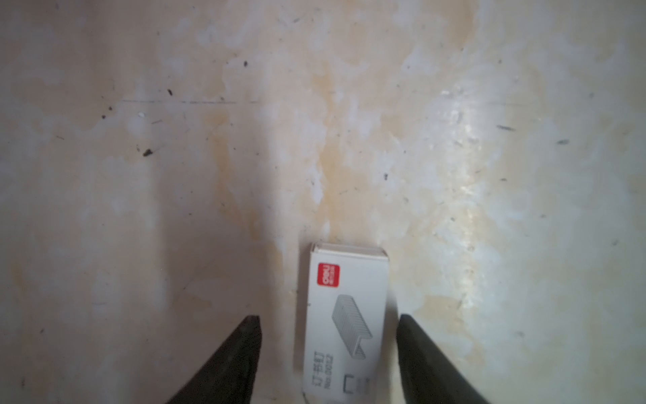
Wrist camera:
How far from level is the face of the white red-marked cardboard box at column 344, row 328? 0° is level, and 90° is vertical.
2 degrees
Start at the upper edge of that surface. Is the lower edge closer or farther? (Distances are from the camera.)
farther
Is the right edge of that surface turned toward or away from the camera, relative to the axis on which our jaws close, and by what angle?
toward by 5 degrees
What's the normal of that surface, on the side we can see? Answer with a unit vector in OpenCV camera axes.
[-0.11, 0.09, -0.99]
